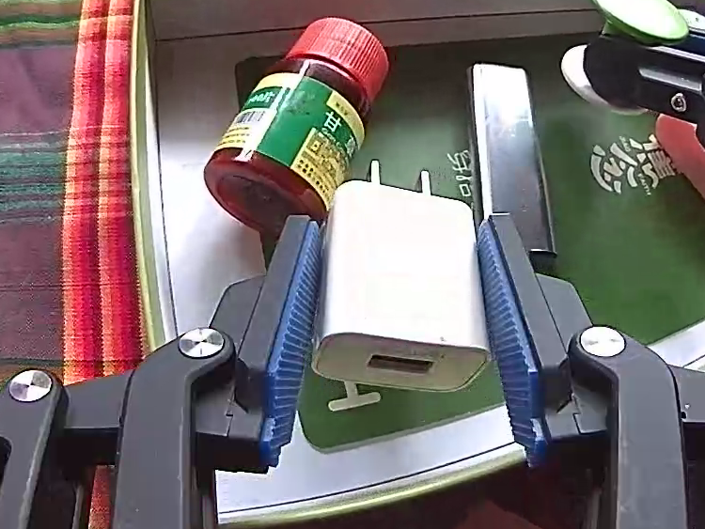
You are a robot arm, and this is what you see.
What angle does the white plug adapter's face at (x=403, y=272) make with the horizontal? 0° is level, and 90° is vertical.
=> 14 degrees
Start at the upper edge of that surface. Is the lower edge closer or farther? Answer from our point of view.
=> closer
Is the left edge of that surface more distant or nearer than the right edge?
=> nearer
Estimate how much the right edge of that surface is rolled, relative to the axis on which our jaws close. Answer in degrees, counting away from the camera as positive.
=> 10
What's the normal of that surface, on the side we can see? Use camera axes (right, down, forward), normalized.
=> x=0.13, y=-0.56, z=-0.82
